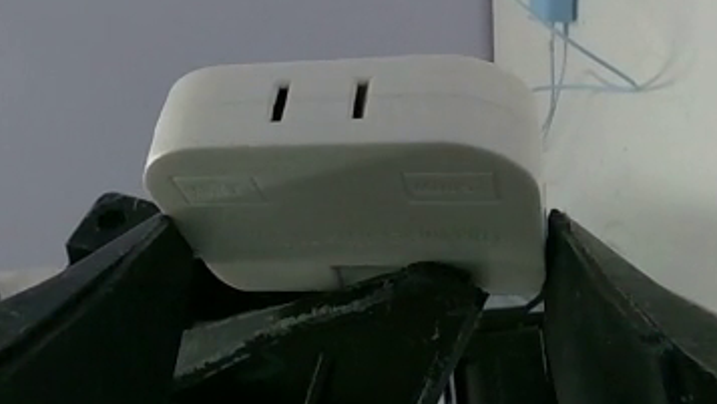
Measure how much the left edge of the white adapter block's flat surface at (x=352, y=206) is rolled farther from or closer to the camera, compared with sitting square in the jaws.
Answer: Farther from the camera by 4°
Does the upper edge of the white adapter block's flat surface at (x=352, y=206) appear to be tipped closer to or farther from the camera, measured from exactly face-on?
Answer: Closer to the camera
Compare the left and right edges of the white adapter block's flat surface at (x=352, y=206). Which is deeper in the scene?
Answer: The left edge
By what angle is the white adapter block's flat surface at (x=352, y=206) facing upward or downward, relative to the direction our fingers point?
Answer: Downward by 1°
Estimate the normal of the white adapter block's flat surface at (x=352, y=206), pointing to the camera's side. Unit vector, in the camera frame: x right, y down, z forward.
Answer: x=-0.11, y=0.83, z=-0.55
